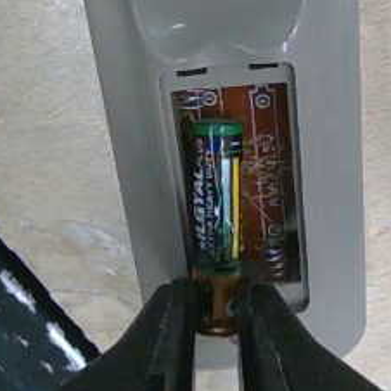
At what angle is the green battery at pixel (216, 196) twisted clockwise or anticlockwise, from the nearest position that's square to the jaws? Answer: 1 degree clockwise
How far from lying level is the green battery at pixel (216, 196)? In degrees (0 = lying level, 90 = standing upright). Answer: 9 degrees
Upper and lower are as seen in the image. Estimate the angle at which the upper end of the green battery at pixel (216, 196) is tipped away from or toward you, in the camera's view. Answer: 23 degrees toward me
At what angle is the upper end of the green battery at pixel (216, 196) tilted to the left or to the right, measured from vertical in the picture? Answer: 0 degrees
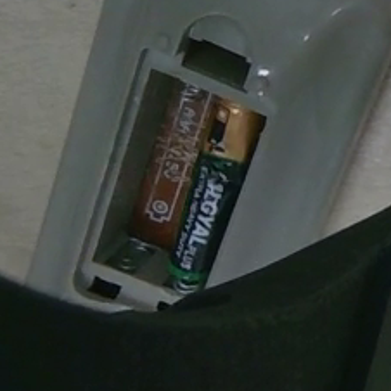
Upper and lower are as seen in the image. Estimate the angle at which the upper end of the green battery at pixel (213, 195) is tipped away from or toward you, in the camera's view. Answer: 39 degrees toward me
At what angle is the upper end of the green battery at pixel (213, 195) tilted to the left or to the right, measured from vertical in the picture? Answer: 19 degrees to the right
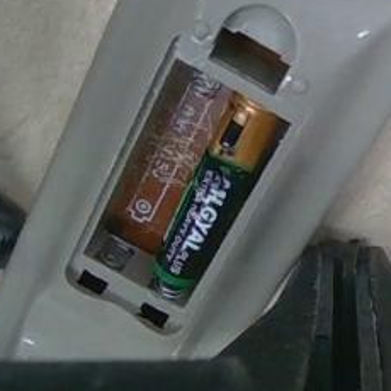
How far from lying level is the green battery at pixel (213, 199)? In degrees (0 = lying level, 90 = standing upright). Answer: 1 degree
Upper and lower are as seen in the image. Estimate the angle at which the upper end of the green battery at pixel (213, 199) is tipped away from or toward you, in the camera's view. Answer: 33 degrees toward me
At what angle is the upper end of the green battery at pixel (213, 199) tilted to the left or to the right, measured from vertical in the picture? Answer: 26 degrees to the right
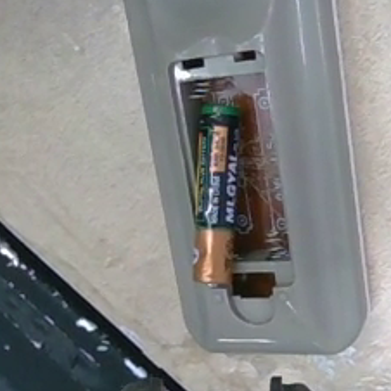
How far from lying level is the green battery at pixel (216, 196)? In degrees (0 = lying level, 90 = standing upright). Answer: 6 degrees
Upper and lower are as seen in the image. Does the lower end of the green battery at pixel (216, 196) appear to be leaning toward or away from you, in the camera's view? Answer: Away from me
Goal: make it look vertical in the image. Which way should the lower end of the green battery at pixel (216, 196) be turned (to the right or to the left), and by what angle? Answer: Turn it 2 degrees to the right
